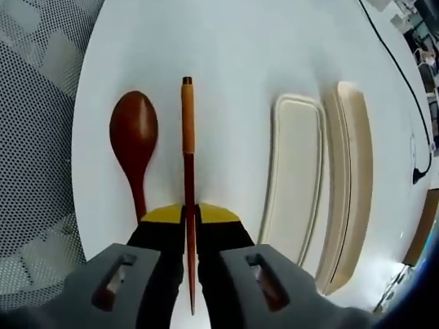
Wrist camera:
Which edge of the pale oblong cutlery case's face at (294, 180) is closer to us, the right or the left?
The left edge.

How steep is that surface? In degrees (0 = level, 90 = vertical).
0°.

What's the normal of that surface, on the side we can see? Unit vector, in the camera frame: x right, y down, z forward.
x=0.14, y=0.01, z=-0.99

